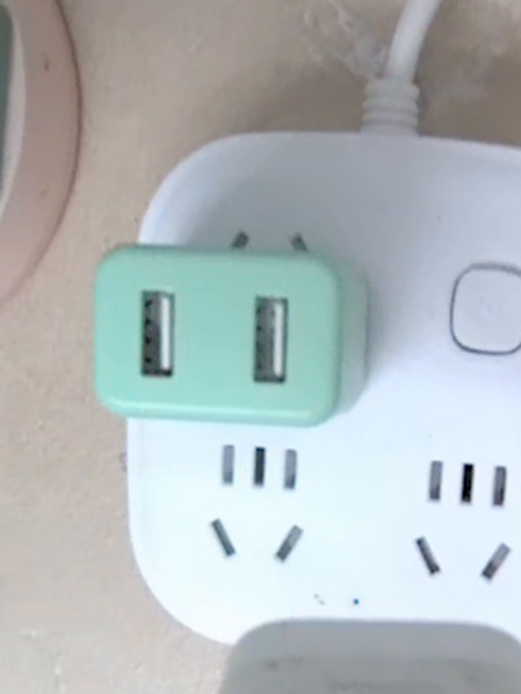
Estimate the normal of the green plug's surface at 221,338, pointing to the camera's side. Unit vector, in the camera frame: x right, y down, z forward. (-0.17, 0.05, -0.98)
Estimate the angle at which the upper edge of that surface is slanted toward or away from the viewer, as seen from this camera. Toward by 3°.
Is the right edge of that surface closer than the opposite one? Yes.
